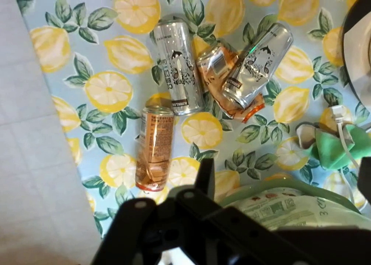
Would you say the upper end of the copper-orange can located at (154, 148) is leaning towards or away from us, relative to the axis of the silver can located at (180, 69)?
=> Towards
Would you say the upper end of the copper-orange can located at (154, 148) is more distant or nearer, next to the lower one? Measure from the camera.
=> Nearer
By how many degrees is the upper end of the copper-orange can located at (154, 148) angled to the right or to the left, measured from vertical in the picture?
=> 6 deg right
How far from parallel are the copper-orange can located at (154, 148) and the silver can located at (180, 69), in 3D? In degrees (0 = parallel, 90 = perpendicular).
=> 23 deg
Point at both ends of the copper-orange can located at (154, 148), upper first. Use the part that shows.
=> (159, 106) and (150, 191)
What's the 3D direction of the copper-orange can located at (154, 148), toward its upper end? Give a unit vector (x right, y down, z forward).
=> (0.13, -0.94, -0.32)
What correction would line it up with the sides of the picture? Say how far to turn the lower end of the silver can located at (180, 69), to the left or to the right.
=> Turn it 14 deg left
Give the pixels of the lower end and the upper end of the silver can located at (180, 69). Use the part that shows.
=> (191, 113) and (167, 21)
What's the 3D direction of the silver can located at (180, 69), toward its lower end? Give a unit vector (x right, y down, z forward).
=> (0.25, 0.95, 0.21)
